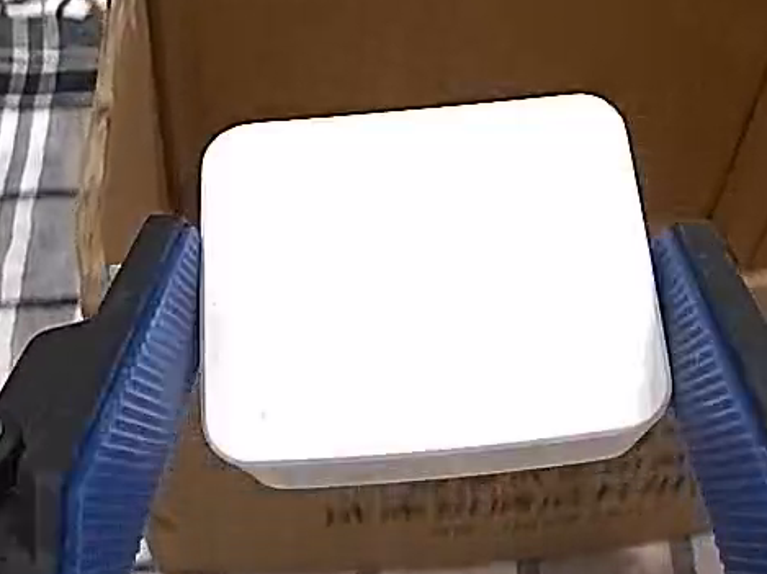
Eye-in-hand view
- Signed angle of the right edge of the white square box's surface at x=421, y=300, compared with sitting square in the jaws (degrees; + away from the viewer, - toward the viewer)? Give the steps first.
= Normal (right, down, forward): (-0.05, -0.26, -0.97)
Line between the fingertips: (1.00, 0.01, -0.03)
Result: -1
